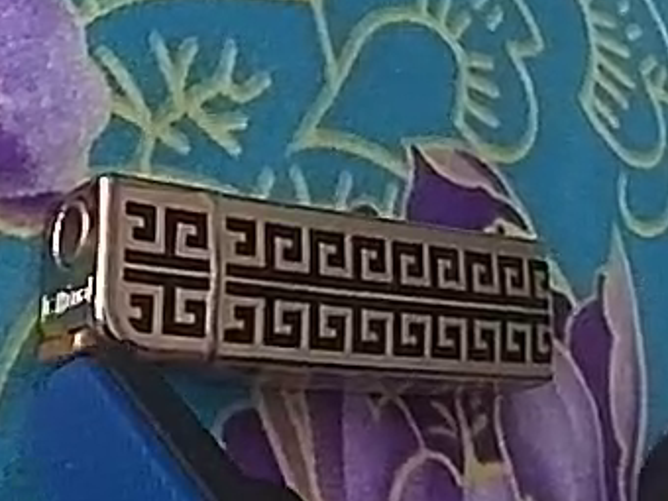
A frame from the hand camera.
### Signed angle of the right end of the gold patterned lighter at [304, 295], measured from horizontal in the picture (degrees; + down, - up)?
8

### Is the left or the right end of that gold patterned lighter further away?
Right.

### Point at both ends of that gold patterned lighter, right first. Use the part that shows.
[558, 328] and [46, 255]

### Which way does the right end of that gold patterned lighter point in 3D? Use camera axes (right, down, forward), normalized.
[0.78, 0.14, 0.61]

